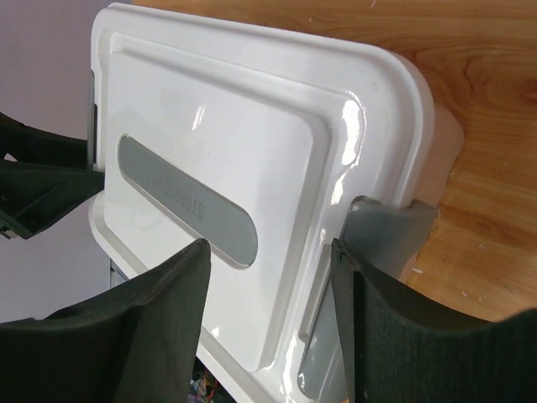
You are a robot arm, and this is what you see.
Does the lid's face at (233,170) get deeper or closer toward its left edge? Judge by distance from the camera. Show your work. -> Normal (right, down, forward): x=-0.70, y=0.12, z=-0.70
Result: Deeper.
